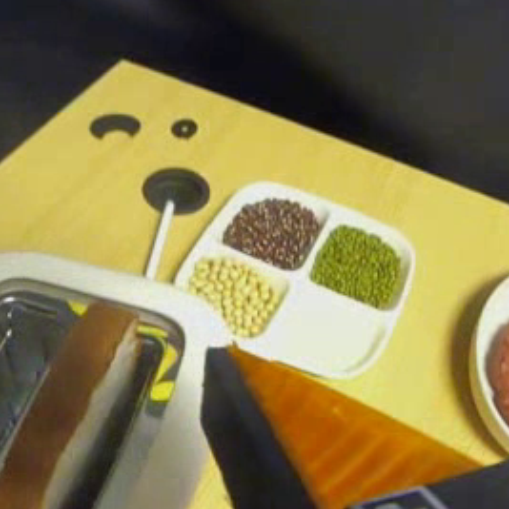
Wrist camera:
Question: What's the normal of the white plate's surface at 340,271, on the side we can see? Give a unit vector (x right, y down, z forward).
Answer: (0.20, -0.58, -0.79)

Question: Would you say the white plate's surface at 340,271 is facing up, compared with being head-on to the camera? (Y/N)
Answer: Y

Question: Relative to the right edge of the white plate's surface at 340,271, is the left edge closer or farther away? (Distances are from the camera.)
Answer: Closer

